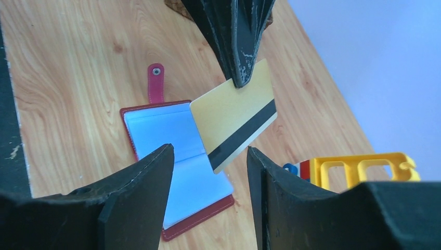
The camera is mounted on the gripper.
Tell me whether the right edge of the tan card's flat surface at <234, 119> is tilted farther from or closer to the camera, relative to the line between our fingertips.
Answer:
farther
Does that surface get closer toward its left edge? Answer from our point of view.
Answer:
yes
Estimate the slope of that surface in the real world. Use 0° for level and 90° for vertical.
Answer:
29 degrees
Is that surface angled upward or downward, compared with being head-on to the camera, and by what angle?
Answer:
down by 3 degrees
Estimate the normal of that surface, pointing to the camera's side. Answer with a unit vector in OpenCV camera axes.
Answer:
(0.69, 0.06, -0.72)
